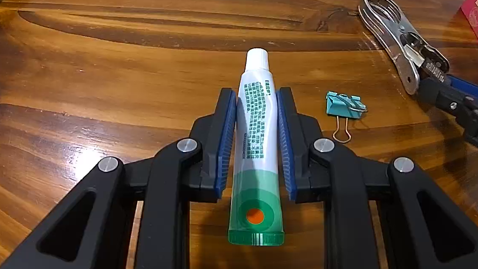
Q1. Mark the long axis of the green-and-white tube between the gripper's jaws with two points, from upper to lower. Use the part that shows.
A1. (256, 48) and (256, 245)

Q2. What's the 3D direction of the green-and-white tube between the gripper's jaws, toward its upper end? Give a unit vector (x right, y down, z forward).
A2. [0.04, -0.88, 0.47]

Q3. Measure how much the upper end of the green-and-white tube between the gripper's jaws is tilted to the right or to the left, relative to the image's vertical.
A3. 0 degrees

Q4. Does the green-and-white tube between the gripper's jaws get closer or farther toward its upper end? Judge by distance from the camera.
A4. farther

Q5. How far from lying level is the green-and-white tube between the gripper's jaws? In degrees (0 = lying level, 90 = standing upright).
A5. 8 degrees

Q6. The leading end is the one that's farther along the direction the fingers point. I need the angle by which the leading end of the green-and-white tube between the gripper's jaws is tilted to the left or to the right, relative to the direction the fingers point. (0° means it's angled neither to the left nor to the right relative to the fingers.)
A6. 0 degrees

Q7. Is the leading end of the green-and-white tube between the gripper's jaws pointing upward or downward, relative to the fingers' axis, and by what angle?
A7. 23 degrees up

